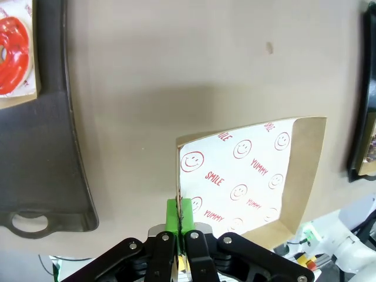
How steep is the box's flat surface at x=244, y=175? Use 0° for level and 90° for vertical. 11 degrees
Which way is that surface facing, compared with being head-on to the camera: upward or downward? Down
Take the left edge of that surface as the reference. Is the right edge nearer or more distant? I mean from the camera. More distant
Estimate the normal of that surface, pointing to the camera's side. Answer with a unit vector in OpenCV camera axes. (0.37, 0.33, -0.87)
